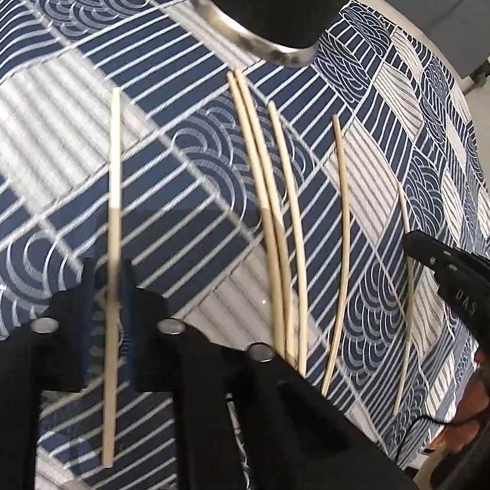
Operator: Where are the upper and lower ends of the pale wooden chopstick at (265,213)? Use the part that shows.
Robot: (228,72) and (278,357)
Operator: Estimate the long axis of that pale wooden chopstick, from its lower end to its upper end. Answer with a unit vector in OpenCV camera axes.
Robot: [-0.16, -0.99, 0.02]
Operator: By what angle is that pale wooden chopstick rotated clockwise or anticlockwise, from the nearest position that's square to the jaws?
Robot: anticlockwise by 6 degrees
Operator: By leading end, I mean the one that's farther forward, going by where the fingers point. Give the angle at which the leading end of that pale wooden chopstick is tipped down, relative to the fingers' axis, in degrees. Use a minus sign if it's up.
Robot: -60
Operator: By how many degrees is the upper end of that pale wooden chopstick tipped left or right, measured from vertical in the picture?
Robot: left by 10 degrees
